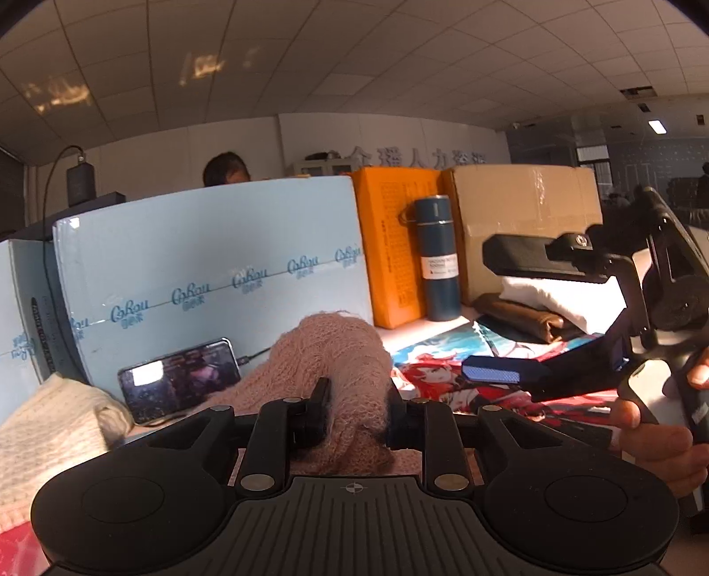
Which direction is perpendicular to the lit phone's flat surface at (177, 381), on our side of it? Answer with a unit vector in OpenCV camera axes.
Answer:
x=0.48, y=-0.26, z=-0.84
